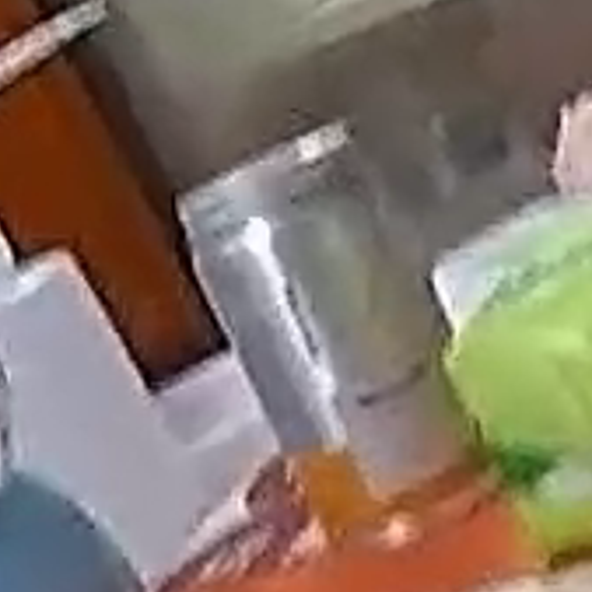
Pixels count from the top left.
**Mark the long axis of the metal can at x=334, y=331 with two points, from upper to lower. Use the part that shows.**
x=260, y=152 and x=408, y=510

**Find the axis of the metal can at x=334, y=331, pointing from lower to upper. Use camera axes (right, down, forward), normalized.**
x=-0.39, y=-0.92, z=-0.02

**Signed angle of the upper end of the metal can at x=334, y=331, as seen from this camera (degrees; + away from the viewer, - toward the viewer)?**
-3

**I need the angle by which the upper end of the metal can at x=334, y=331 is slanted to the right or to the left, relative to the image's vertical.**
left by 23 deg

